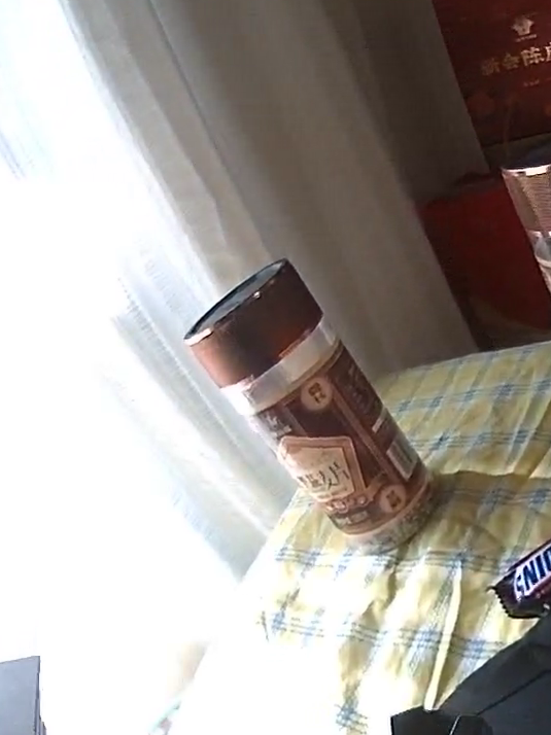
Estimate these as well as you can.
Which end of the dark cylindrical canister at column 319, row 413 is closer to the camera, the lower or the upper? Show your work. Ends: upper column 229, row 292; lower column 414, row 533
Axis, lower to upper (right, down, forward): x=-0.60, y=-0.76, z=-0.24
Result: the upper end
